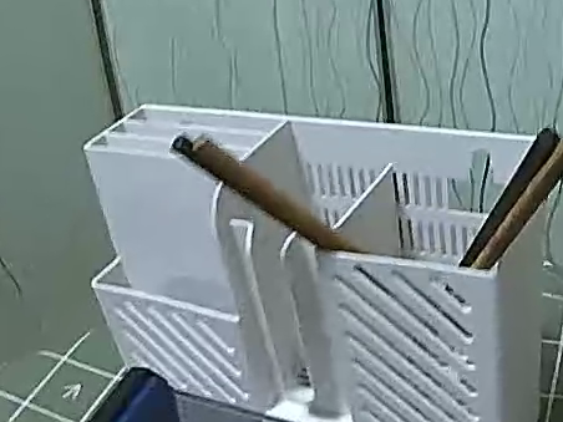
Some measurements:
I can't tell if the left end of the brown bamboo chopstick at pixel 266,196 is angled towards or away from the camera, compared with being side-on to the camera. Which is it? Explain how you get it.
Ends: left 178,134; right 355,257
Axis, right to left (right, down, forward): (-0.72, -0.49, -0.49)
Result: towards the camera
